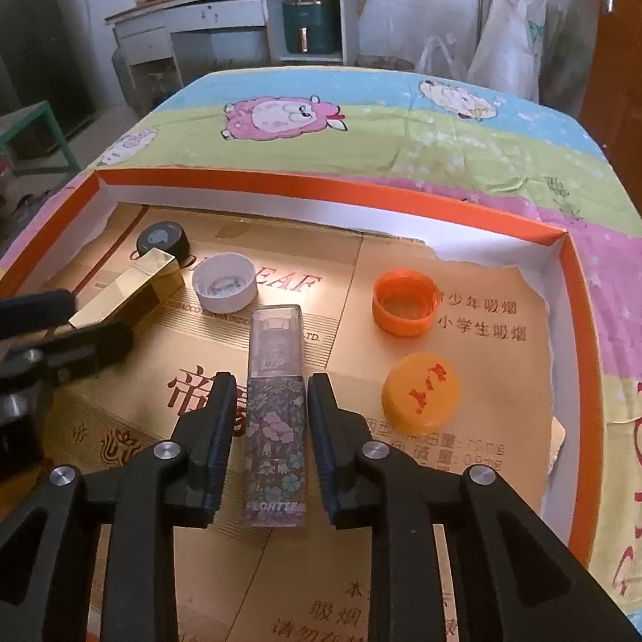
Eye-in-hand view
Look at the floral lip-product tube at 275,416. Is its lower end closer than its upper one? Yes.
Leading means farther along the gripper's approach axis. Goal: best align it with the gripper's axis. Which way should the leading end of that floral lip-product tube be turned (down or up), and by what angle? Turn it down by 40 deg.
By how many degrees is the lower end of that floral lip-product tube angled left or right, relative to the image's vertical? Left by 1 deg.
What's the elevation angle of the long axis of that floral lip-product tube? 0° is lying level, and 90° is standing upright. 5 deg.
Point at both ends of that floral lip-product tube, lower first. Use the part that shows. 272,528 and 277,304
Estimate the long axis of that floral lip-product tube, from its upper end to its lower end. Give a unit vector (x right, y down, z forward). x=0.05, y=0.86, z=-0.50
